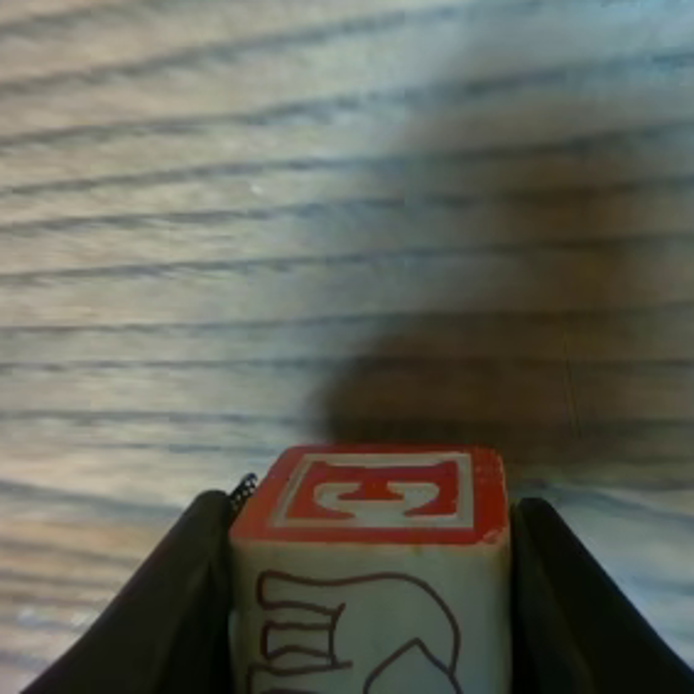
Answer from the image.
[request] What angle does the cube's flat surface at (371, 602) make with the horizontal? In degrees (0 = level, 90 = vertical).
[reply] 10°
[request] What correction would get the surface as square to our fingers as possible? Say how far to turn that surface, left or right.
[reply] Turn it right by 1°
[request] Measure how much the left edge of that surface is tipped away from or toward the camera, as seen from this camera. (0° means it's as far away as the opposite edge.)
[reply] Away by 4°
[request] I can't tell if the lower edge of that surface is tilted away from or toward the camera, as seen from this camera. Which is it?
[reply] Away
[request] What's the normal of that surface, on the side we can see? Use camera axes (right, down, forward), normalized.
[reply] (-0.09, 0.16, -0.98)
